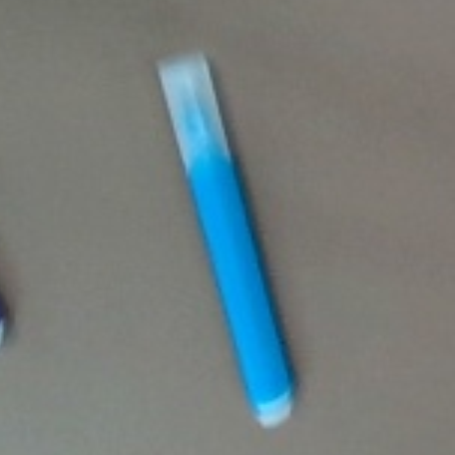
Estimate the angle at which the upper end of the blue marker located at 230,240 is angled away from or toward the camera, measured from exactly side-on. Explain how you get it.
Ends: upper 181,56; lower 279,423
Axis, lower to upper (right, down, forward): [-0.24, -0.91, -0.33]
Result: 20 degrees toward the camera

